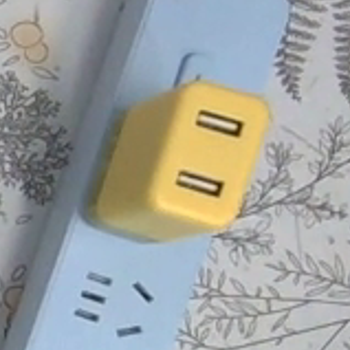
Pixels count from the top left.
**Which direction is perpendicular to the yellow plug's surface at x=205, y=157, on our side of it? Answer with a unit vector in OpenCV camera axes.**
(0.46, -0.13, -0.88)

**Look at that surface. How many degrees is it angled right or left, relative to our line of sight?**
Right by 29°

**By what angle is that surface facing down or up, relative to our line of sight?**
Up by 9°

